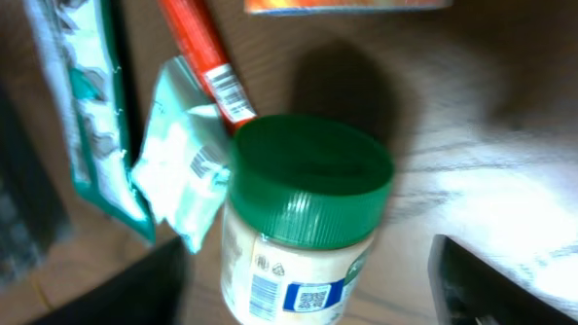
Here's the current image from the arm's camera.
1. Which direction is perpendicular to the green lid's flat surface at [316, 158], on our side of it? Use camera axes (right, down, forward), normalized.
(0.11, -0.76, -0.64)
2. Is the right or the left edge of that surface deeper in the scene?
Right.
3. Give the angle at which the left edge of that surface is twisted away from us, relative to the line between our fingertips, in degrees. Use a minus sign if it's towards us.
-8
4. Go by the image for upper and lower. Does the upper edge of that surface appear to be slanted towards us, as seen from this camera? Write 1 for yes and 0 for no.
0
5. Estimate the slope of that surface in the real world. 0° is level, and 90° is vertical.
82 degrees.
